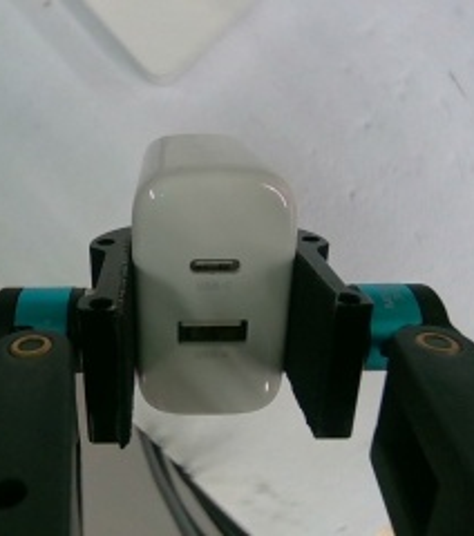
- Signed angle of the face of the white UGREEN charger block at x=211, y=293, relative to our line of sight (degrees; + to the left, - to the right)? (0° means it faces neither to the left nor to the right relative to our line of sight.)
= -6
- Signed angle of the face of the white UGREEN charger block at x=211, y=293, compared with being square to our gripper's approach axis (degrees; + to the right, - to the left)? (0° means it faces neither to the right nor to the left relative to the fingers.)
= 0
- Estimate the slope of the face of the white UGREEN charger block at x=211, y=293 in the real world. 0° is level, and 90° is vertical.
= 5°
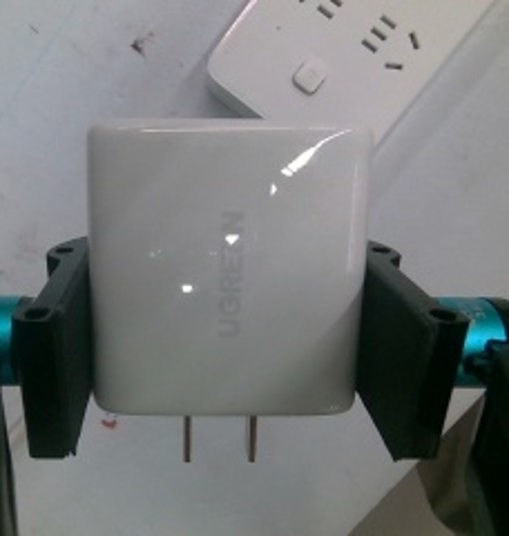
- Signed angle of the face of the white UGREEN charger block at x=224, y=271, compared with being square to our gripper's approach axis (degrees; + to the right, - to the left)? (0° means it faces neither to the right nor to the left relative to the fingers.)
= -1
